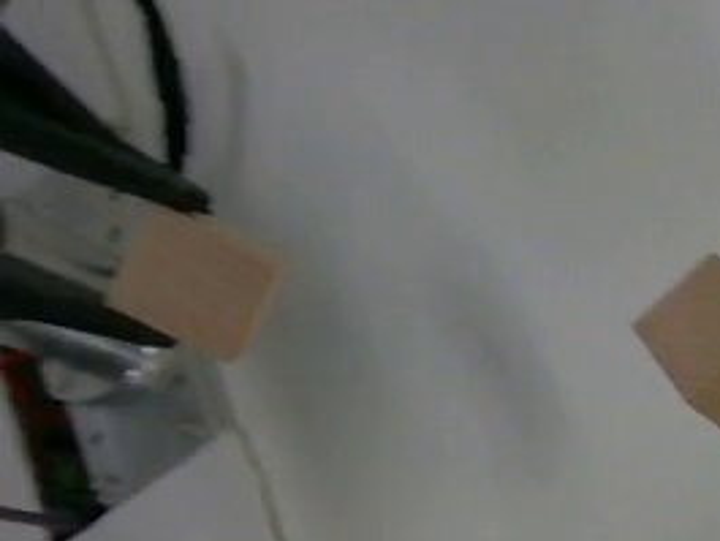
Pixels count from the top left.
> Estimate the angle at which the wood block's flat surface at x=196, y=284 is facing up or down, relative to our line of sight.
Down by 4 deg
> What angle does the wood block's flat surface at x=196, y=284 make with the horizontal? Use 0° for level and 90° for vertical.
47 deg
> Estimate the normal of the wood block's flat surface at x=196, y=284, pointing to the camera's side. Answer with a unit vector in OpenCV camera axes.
[-0.05, 0.05, -1.00]
